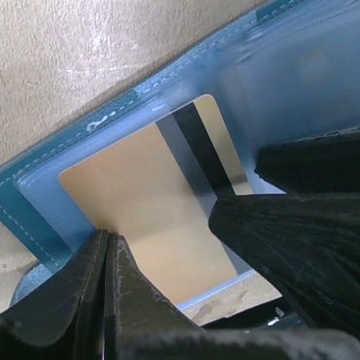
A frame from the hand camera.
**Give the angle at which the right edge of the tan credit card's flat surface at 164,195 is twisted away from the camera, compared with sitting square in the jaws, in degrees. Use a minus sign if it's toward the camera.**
12

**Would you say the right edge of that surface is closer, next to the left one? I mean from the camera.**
No

